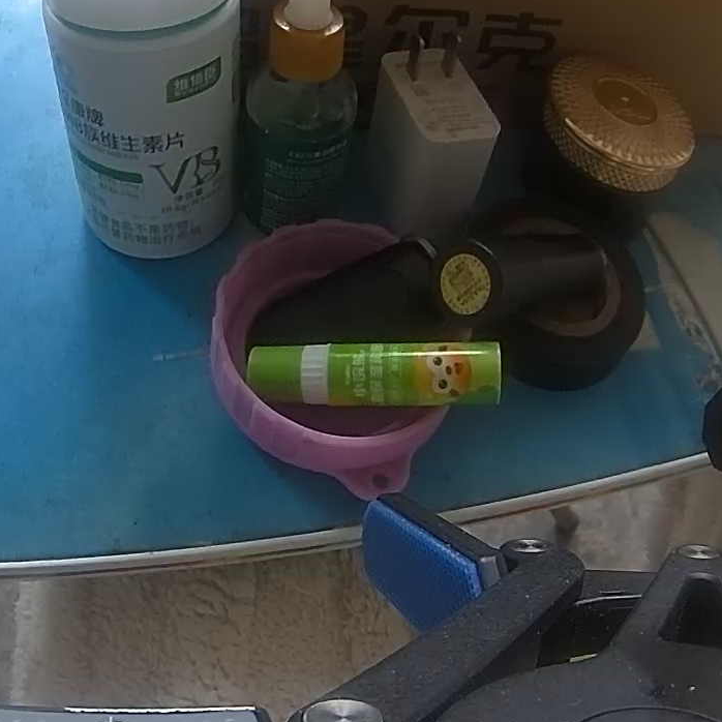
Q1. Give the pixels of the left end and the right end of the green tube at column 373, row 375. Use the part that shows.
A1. column 245, row 376 and column 501, row 372

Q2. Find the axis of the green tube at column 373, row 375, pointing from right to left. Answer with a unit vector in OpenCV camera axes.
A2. x=-0.98, y=0.02, z=0.18

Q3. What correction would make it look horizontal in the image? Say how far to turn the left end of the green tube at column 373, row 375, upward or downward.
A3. turn it 1 degree up

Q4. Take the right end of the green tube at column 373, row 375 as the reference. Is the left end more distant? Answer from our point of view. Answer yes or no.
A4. yes

